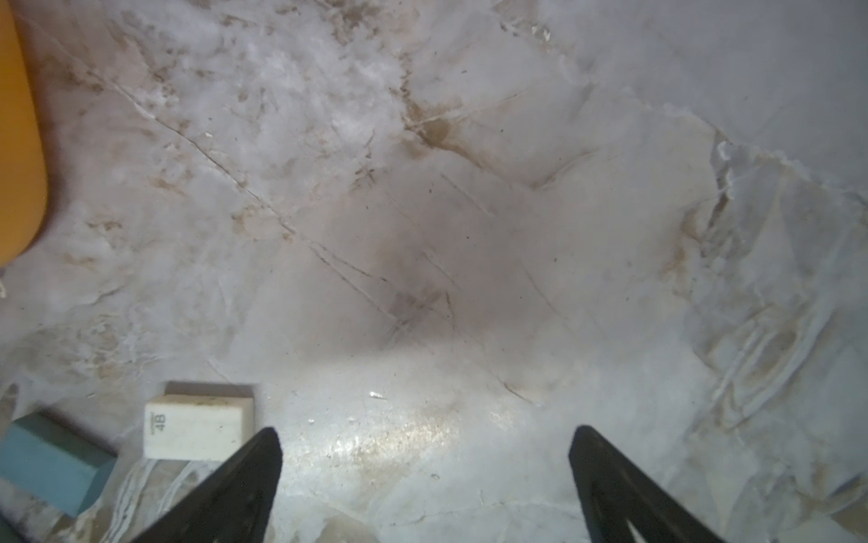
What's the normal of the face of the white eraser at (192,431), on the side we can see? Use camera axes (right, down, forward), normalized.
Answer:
x=0.02, y=0.03, z=-1.00
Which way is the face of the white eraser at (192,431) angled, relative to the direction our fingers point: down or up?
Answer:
up
